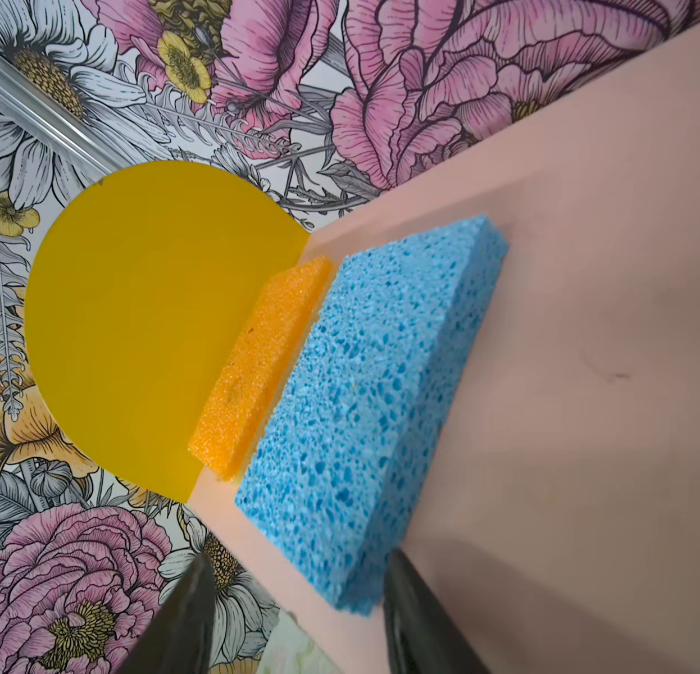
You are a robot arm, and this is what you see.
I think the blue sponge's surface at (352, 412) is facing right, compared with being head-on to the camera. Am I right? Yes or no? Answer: no
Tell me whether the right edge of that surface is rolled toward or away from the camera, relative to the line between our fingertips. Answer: toward the camera
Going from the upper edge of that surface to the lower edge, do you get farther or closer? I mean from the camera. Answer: closer
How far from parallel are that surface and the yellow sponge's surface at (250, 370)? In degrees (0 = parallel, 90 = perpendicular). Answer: 3 degrees
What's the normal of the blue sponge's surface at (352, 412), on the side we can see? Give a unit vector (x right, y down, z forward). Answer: (-0.66, -0.49, -0.57)
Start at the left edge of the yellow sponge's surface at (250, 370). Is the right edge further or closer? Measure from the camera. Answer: closer
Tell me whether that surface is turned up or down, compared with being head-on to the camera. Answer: up
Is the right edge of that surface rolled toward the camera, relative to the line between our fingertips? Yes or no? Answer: yes
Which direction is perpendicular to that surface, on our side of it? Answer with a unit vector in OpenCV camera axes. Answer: (-0.70, -0.47, -0.54)
